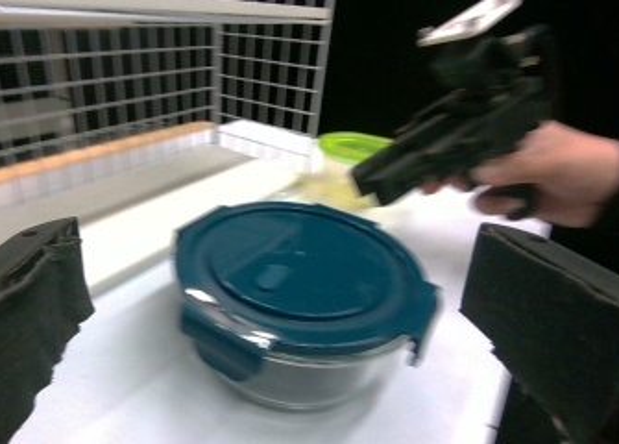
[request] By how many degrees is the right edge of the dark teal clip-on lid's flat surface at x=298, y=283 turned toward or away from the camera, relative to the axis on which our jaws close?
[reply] away by 4 deg
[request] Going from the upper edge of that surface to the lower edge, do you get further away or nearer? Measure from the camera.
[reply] nearer
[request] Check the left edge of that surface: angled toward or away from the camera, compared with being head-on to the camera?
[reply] toward
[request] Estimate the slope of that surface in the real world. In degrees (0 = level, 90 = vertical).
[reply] 2 deg
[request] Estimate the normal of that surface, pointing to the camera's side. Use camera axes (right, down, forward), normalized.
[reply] [0.15, -0.87, -0.47]
